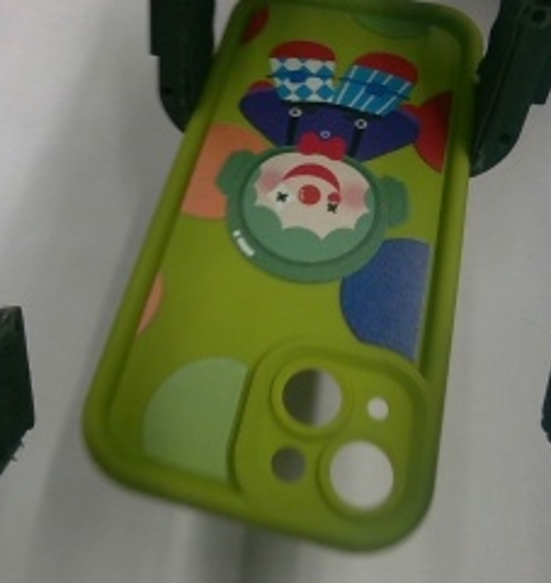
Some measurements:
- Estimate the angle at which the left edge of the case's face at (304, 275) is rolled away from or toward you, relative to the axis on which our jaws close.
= 3° away from me.
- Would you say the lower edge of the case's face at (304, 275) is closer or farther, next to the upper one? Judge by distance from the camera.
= Closer.
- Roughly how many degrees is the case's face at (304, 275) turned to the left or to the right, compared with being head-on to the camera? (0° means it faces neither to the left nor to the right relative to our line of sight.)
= 4° to the right.
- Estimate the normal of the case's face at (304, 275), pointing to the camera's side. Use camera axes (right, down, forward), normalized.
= (0.02, -0.39, -0.92)
